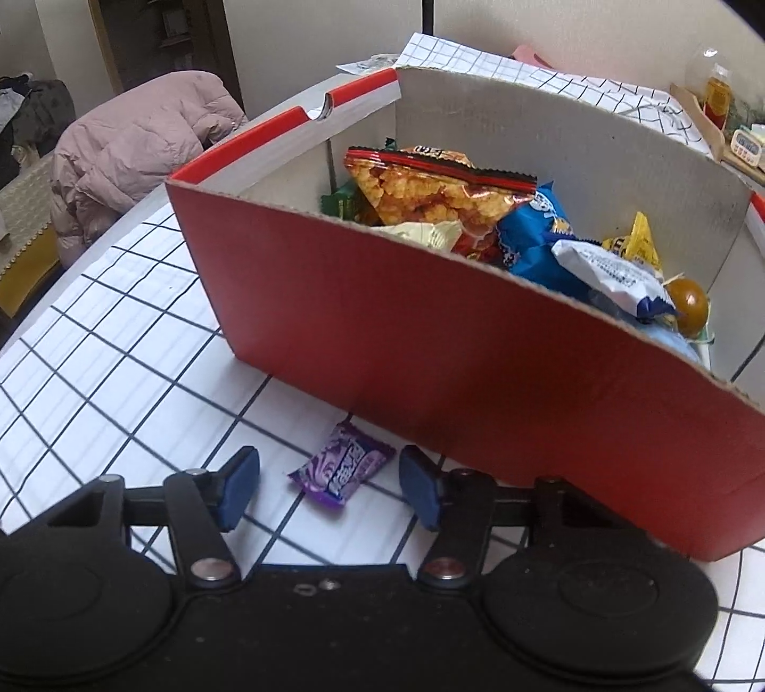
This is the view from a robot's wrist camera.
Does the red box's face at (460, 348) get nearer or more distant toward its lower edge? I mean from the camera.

more distant

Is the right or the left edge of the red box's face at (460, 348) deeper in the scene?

left

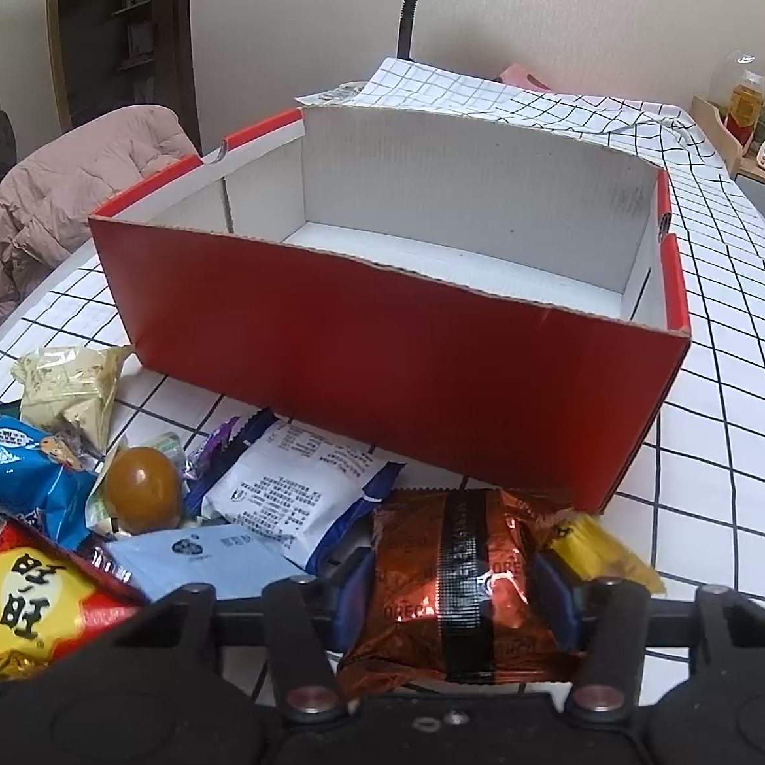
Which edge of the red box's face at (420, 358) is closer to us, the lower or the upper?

upper

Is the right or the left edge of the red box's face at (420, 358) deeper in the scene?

left

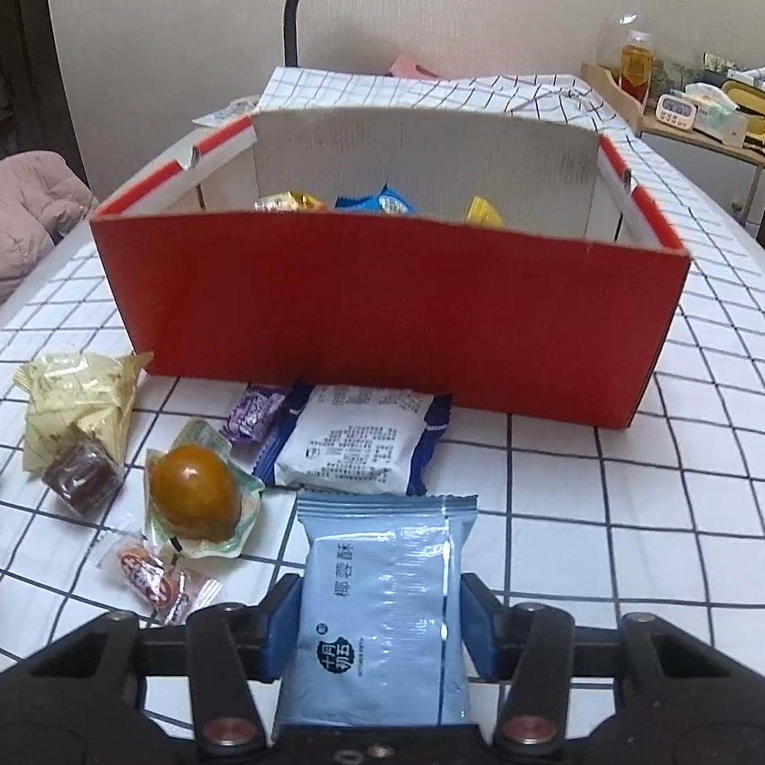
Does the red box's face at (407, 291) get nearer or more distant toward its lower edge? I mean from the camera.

more distant

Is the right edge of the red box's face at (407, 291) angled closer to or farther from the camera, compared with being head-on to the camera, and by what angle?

closer by 11 deg

